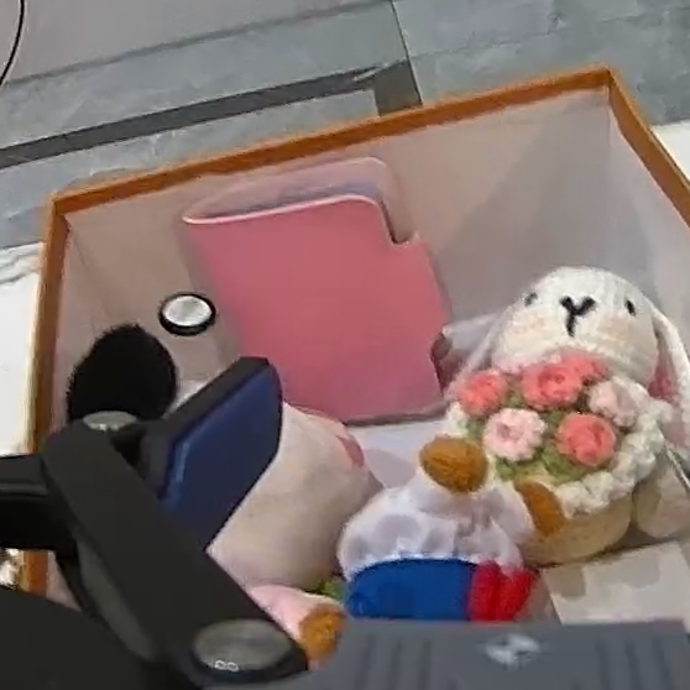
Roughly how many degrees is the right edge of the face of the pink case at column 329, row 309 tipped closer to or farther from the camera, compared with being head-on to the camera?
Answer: 5° closer to the camera.
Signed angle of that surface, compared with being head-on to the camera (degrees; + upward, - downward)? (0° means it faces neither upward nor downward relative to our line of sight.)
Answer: -38
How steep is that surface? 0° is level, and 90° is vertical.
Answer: 81°.
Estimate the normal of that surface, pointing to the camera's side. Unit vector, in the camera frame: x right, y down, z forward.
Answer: x=-0.05, y=0.64, z=-0.76
